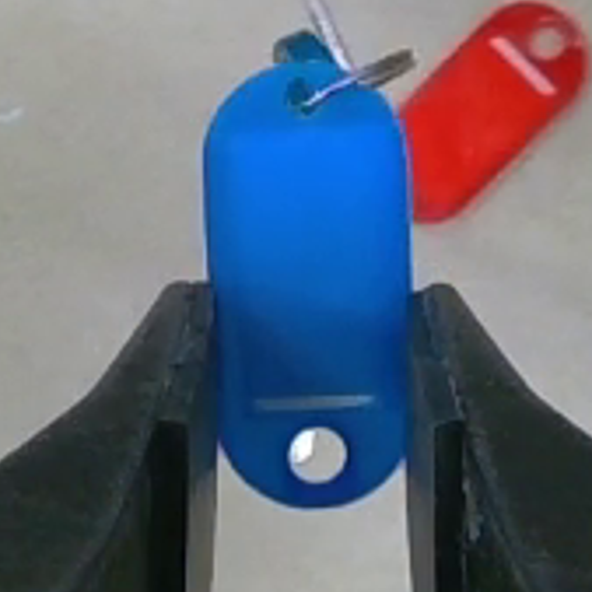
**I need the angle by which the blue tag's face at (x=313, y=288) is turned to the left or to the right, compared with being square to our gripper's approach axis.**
to the right by 4 deg

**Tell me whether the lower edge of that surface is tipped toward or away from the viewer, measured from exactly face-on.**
away from the viewer

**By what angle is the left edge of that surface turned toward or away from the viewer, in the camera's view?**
toward the viewer by 2 deg

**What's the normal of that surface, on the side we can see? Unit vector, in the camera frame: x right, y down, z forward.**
[0.02, 0.23, -0.97]

